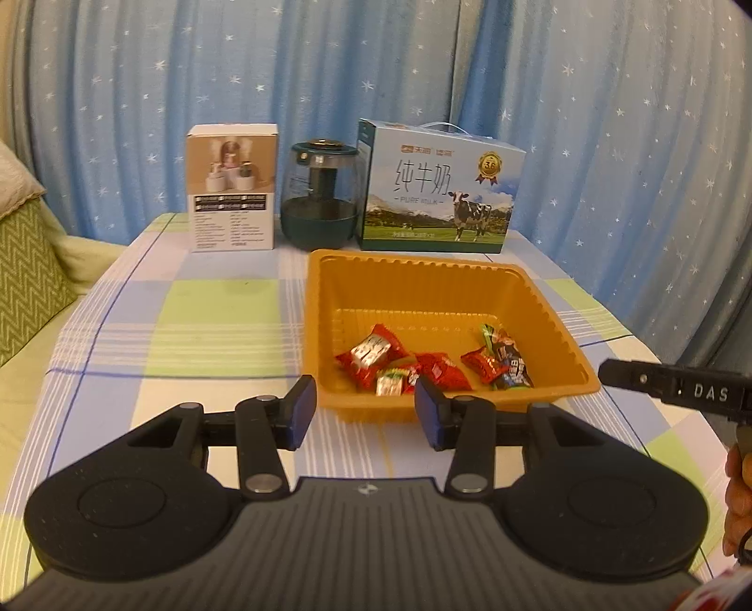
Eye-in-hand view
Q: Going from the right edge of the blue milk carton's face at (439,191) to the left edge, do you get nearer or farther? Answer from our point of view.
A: nearer
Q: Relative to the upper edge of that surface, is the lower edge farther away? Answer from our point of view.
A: yes
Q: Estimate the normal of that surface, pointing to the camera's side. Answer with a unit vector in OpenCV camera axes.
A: [0.23, 0.55, -0.80]
